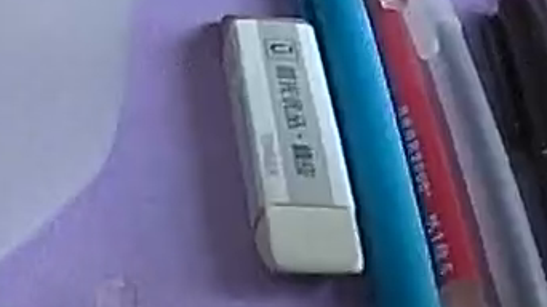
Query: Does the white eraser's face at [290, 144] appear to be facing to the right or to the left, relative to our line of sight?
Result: To the right.
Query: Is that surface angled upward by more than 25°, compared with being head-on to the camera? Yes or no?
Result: Yes.
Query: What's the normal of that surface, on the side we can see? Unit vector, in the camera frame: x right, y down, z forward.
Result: [0.23, -0.62, -0.75]
